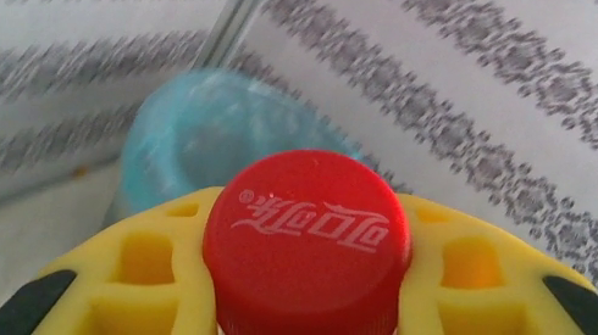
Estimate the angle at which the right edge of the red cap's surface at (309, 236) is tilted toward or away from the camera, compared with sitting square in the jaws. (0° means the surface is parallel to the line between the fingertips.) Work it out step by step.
Normal (right, down, forward): (-0.02, -0.47, -0.88)
Line between the fingertips: (1.00, 0.01, -0.01)
Result: 1° toward
